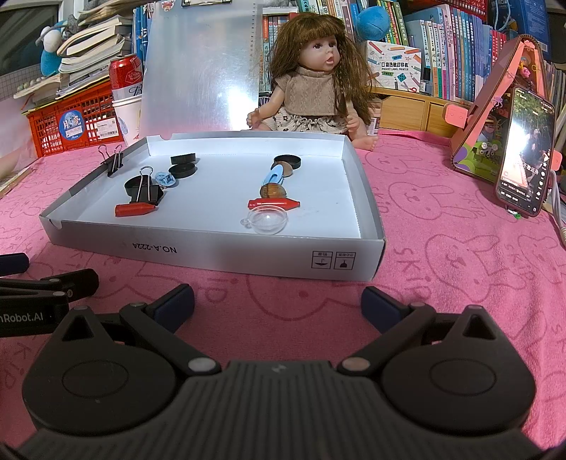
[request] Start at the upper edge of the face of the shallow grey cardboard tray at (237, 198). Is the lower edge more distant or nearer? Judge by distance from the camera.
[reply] Nearer
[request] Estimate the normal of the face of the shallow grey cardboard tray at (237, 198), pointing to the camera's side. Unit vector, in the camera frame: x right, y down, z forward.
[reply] (0.01, -0.79, -0.62)
